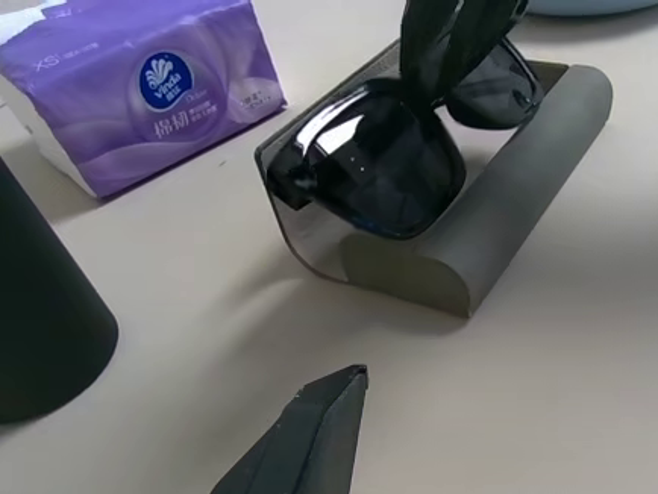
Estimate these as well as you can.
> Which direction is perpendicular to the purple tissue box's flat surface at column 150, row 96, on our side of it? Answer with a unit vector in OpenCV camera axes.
x=0.58, y=0.33, z=-0.74
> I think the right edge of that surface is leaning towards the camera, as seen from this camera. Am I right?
No
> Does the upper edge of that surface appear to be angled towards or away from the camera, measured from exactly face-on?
Towards
